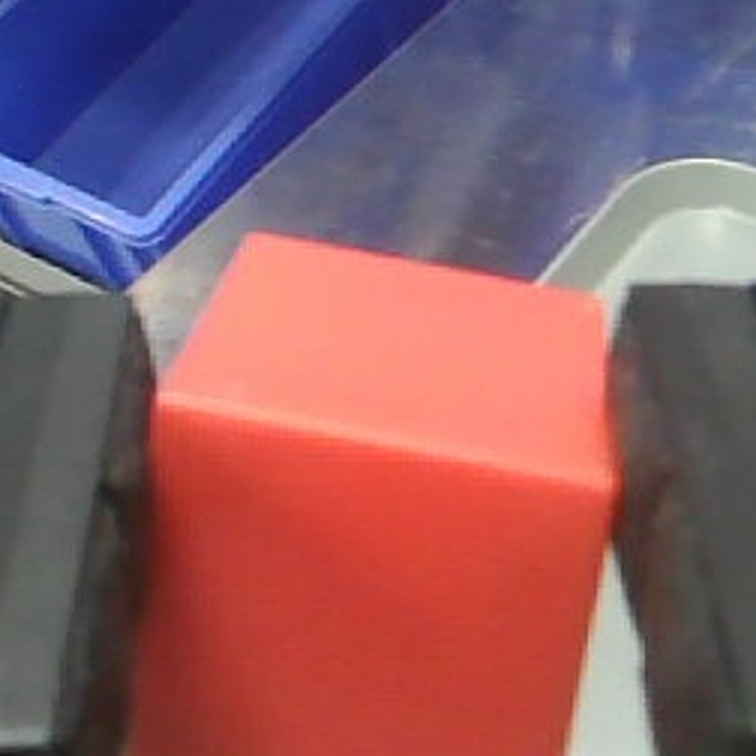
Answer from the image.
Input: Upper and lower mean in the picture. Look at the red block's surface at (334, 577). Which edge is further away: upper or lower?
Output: Lower.
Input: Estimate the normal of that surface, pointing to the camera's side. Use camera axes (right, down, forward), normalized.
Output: [-0.01, 0.59, -0.81]
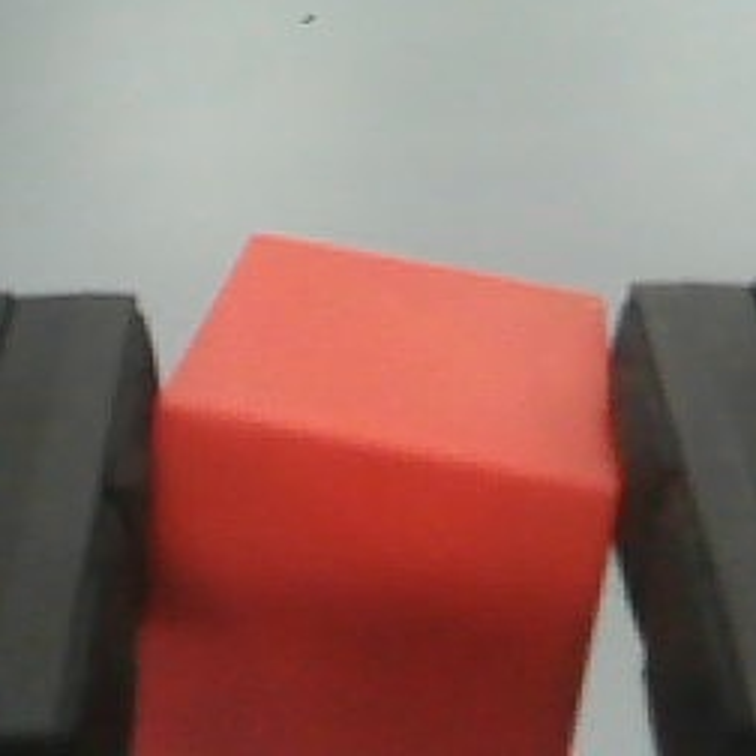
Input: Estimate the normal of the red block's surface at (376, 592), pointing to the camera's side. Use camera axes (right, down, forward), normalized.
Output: [-0.07, 0.50, -0.86]
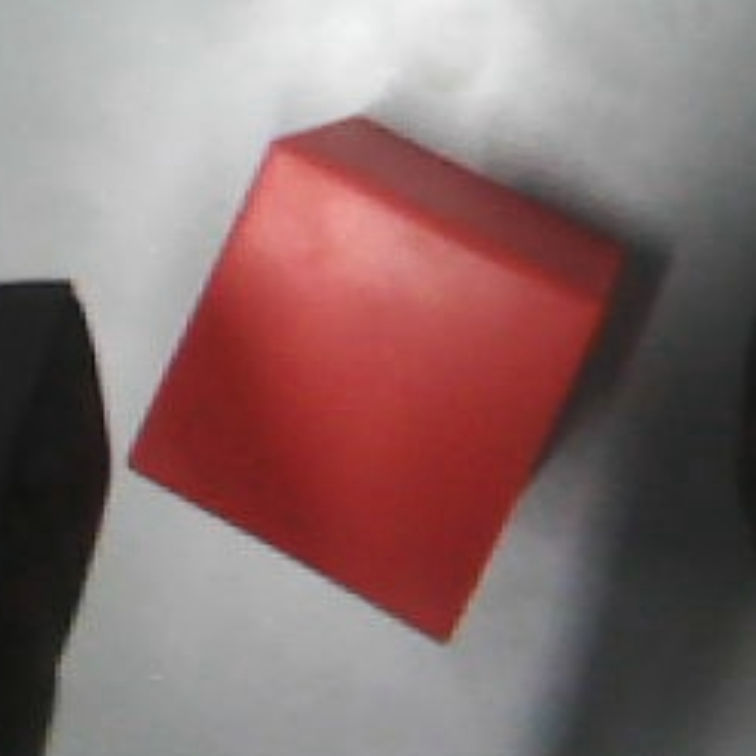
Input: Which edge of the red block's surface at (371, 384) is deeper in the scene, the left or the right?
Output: Left.
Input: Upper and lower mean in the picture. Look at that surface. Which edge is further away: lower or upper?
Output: Lower.
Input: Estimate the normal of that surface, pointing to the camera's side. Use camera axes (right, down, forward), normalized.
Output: [-0.23, 0.20, -0.95]
